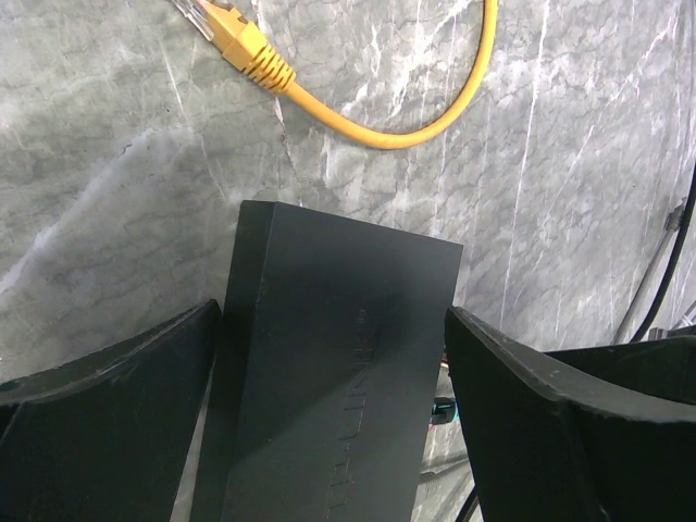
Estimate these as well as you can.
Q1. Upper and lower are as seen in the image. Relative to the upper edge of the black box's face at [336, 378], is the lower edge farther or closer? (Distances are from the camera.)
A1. Farther.

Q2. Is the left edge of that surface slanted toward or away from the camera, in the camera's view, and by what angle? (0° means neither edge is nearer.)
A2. 41° toward.

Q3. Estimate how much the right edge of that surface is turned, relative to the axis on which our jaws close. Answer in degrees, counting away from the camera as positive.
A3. 40

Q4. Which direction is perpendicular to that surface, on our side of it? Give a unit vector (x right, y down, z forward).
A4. [0.63, 0.14, -0.76]

